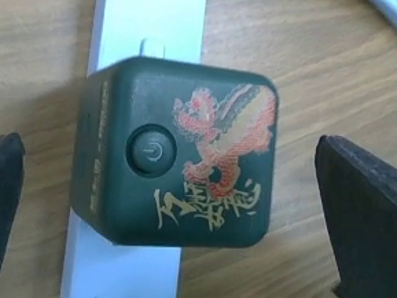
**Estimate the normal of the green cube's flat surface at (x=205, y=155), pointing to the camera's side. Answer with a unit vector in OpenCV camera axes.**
x=0.38, y=0.04, z=-0.92

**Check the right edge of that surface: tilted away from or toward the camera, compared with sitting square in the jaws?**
Away.

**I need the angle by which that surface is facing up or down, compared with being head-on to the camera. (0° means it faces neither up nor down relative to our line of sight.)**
Down by 3°.

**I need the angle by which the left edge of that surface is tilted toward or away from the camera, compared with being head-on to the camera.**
Toward by 23°.

